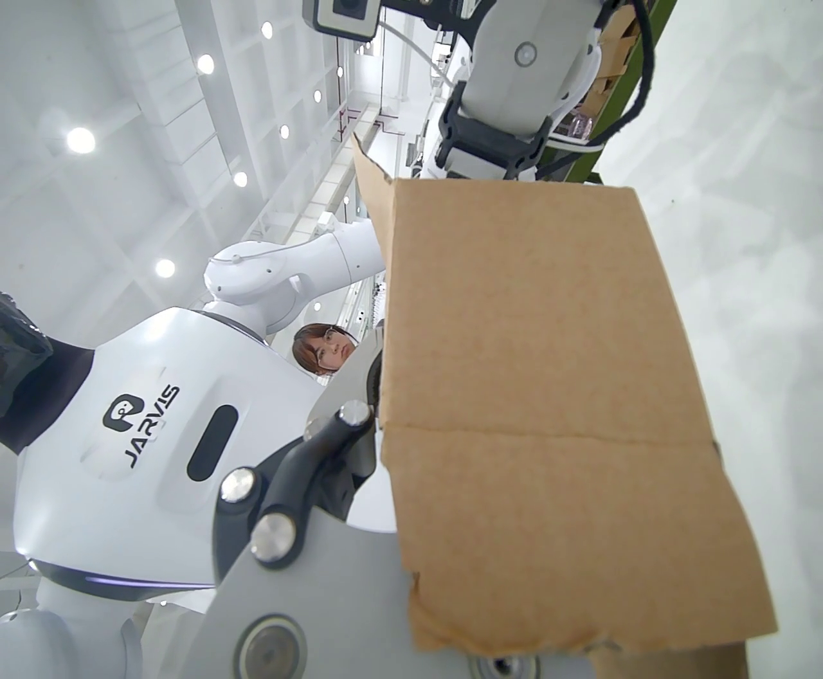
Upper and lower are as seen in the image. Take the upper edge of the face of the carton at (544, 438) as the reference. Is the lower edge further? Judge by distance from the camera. Nope.
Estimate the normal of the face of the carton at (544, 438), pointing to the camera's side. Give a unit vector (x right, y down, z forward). [0.04, -0.46, -0.89]
